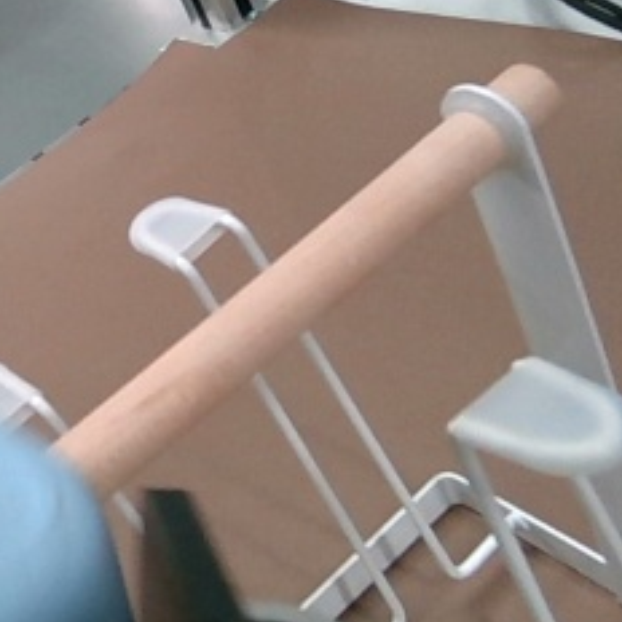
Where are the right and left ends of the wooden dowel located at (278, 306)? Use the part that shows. (493, 128) and (77, 473)
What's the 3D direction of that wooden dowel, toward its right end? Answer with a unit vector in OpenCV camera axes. [0.69, -0.61, 0.39]
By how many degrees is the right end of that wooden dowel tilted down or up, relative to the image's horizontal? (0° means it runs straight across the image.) Up by 40°
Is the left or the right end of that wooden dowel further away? The right end
